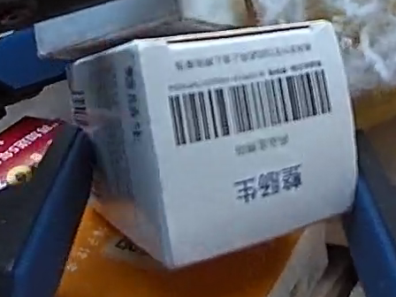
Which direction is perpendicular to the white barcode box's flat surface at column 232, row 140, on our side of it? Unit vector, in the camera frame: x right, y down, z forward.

(0.36, 0.08, -0.93)

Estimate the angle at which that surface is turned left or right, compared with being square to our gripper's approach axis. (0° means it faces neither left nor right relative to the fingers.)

Right by 24°.

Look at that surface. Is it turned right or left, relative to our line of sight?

Right.

